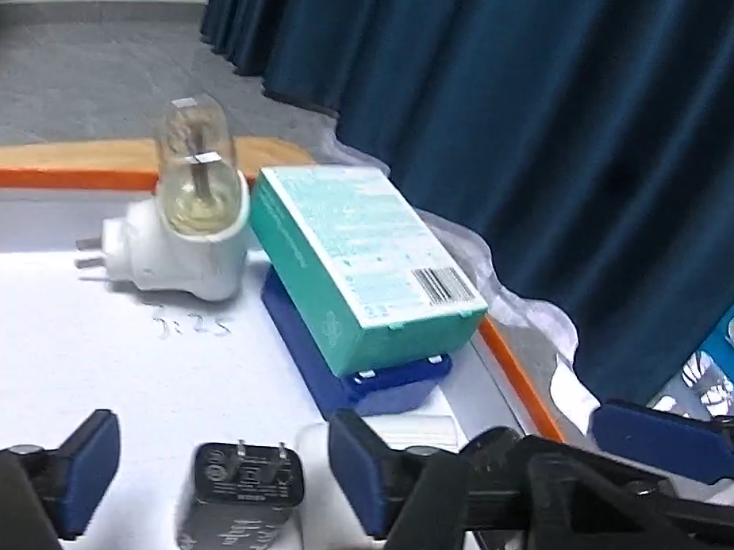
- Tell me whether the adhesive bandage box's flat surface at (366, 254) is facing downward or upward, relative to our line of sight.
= upward
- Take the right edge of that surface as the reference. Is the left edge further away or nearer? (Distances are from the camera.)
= nearer
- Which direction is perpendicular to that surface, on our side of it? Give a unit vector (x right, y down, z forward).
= [0.36, -0.70, -0.61]
